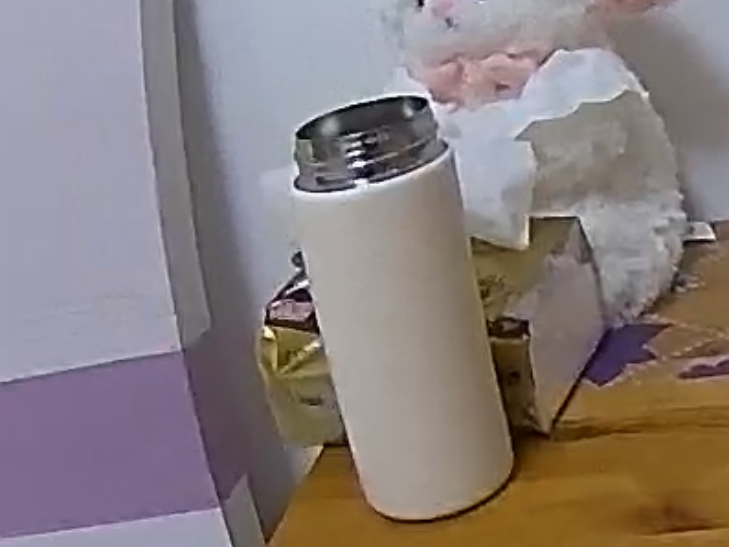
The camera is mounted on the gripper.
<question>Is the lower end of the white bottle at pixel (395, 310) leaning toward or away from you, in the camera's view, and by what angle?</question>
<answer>Away by 20°</answer>
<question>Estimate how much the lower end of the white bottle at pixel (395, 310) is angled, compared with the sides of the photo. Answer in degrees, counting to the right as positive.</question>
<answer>11</answer>
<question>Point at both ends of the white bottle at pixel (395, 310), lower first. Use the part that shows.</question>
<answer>(443, 516) and (359, 102)</answer>
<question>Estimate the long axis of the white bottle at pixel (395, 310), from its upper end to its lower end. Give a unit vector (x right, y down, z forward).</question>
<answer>x=0.21, y=0.93, z=0.31</answer>
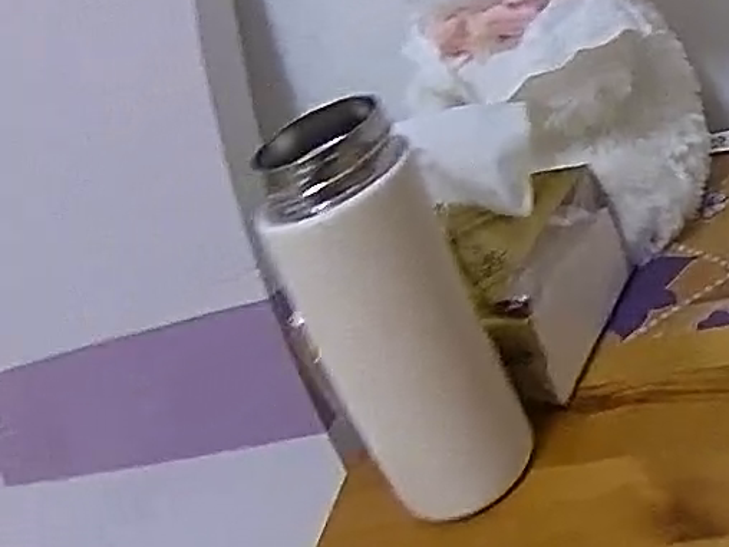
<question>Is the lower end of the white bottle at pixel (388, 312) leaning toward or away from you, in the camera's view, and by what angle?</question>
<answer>Away by 26°</answer>
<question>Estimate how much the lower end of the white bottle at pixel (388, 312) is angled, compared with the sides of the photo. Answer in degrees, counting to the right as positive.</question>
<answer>25</answer>
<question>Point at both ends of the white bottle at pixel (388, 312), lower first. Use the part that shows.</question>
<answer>(487, 504) and (306, 112)</answer>
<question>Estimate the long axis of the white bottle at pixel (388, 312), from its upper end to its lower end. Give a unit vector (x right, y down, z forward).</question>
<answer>x=0.41, y=0.82, z=0.39</answer>
